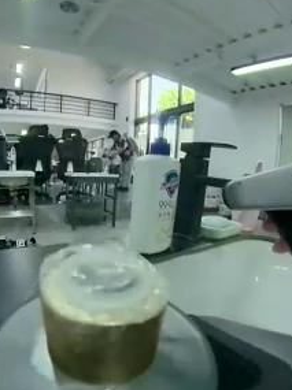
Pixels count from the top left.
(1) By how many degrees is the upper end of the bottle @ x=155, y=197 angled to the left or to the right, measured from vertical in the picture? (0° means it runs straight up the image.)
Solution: 4° to the right
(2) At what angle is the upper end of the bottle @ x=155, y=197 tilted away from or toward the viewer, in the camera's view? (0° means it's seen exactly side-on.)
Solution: 8° toward the viewer
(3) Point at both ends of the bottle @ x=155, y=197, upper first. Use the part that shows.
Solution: x=158, y=138 and x=150, y=254
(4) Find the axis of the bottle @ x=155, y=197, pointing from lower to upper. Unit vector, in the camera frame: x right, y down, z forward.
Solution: (0.06, -0.99, -0.12)
